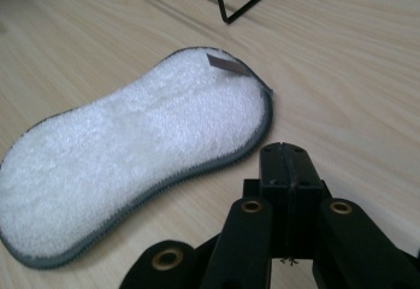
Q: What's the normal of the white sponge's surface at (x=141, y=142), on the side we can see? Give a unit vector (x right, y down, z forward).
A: x=-0.20, y=-0.49, z=-0.85
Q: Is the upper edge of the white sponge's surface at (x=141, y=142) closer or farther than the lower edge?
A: farther
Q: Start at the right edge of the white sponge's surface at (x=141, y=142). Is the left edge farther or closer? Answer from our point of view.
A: farther
